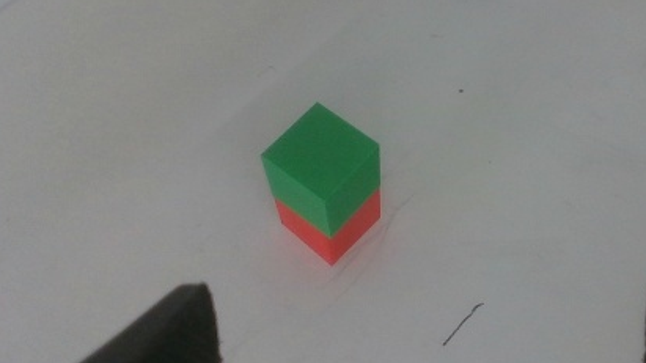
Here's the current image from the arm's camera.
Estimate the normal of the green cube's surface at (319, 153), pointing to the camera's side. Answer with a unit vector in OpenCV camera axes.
[-0.08, -0.39, -0.92]
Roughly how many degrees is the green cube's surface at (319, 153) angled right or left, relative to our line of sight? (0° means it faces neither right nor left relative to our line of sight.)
5° left
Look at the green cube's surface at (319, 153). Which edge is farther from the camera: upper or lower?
upper
